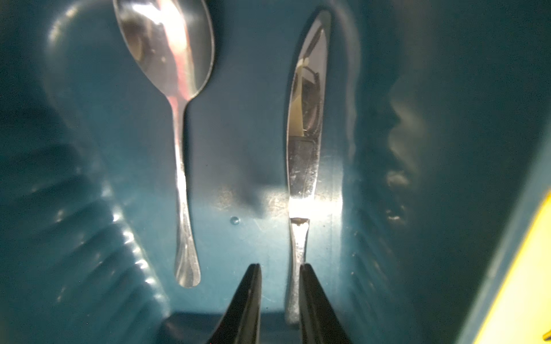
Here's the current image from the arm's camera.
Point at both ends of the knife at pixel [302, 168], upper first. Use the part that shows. [312, 10] and [293, 324]
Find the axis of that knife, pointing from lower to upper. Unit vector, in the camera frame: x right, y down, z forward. (0.01, -0.91, -0.41)
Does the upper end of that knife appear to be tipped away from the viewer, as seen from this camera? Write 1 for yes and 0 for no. 0
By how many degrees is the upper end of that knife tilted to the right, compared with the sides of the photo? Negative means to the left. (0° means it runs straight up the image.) 4
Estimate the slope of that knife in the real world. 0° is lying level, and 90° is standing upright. 0°
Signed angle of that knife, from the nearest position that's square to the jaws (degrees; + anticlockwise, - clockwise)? -1
